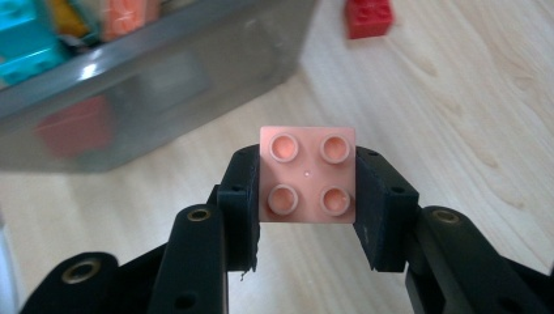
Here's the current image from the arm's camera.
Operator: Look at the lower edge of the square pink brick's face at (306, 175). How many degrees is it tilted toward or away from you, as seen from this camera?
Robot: 1 deg toward
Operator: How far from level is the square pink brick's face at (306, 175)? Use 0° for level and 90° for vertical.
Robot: 6 deg
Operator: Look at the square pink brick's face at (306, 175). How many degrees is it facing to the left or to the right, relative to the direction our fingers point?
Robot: 3 deg left
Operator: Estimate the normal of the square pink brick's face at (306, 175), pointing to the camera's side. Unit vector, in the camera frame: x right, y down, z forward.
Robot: [-0.04, -0.08, -1.00]
